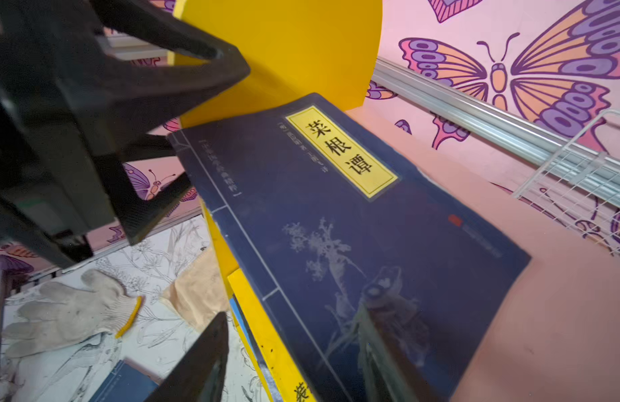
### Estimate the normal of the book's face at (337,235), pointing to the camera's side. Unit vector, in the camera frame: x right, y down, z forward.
x=0.17, y=-0.60, z=-0.78

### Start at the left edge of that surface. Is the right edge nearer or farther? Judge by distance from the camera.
farther

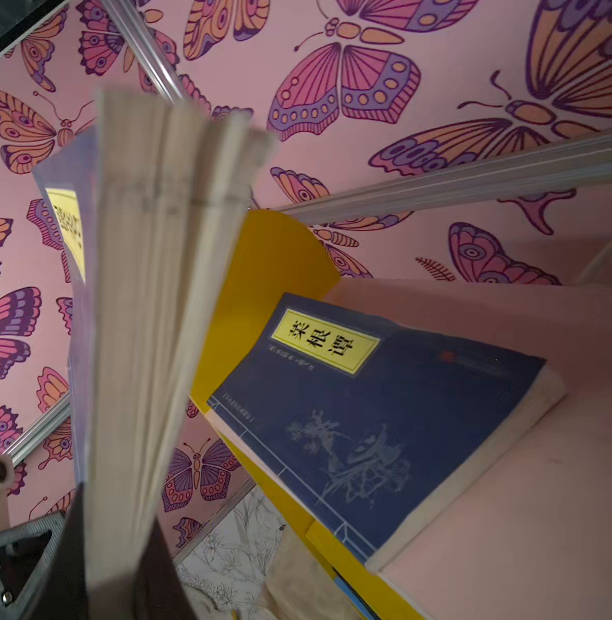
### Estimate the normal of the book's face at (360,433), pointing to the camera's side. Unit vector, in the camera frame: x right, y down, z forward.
x=-0.50, y=-0.66, z=-0.56

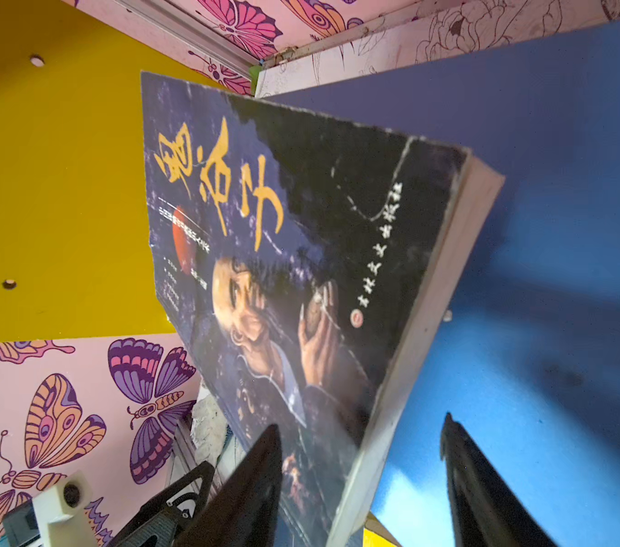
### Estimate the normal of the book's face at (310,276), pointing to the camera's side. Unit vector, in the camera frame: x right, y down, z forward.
x=-0.80, y=0.15, z=-0.58

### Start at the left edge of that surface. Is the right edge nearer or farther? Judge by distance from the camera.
nearer

